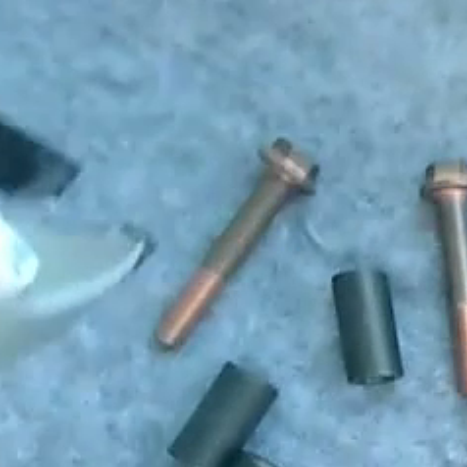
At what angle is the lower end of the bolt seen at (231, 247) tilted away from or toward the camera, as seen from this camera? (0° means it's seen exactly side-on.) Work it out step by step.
Ends: lower (162, 345); upper (299, 150)
Axis, upper to lower (right, down, forward): [-0.57, 0.82, -0.04]
Result: toward by 2 degrees
